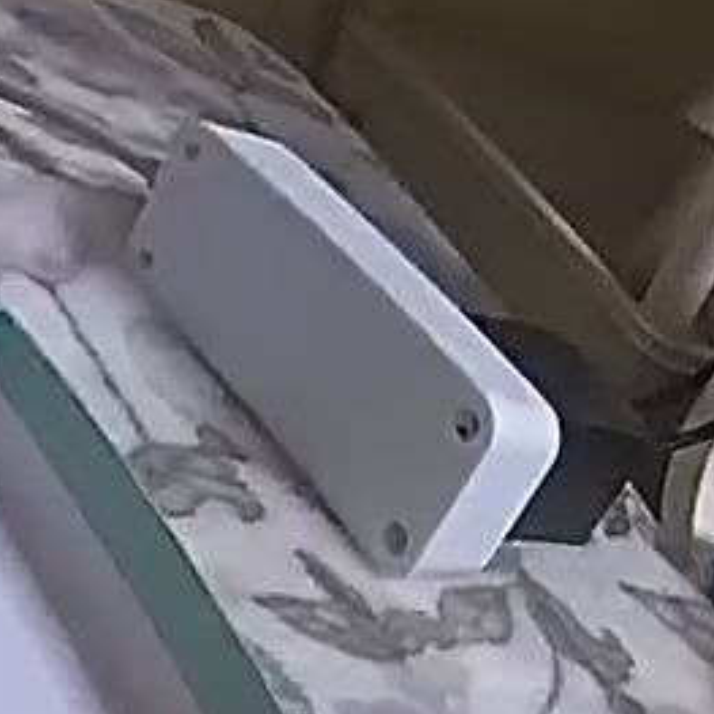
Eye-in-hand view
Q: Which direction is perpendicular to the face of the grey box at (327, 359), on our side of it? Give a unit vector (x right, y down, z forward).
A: [-0.61, -0.08, -0.79]
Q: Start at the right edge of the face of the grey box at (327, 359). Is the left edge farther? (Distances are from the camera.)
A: yes
